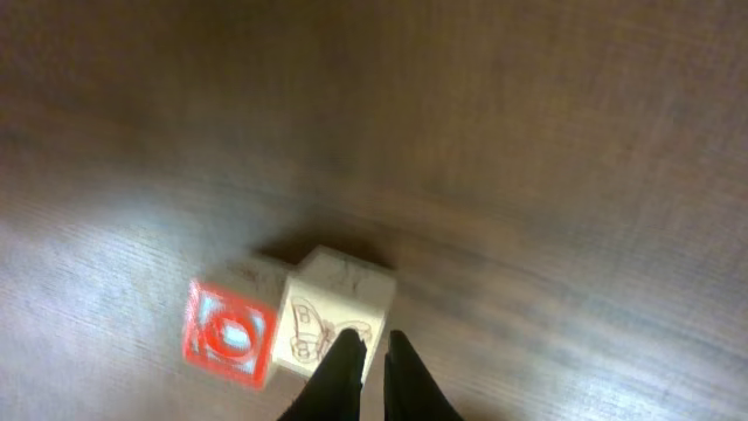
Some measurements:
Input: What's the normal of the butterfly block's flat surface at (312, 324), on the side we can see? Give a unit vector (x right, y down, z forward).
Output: (-0.07, 0.11, -0.99)
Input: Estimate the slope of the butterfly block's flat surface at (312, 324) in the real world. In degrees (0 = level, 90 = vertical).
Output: 8 degrees
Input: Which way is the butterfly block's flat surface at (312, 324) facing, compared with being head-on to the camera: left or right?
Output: Left
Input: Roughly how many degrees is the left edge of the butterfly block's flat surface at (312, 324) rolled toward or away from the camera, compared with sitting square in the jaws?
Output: Away by 4 degrees
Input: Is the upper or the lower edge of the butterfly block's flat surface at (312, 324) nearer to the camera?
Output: Upper
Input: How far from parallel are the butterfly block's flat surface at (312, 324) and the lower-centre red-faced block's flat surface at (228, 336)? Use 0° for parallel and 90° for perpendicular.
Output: 7 degrees
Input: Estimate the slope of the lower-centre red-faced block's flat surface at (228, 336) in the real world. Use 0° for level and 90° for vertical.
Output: 3 degrees
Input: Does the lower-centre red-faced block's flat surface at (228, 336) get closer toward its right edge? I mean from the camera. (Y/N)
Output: Y
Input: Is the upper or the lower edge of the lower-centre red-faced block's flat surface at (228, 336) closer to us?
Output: Upper
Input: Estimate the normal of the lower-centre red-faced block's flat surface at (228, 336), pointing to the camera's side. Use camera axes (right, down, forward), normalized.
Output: (-0.19, 0.15, -0.97)
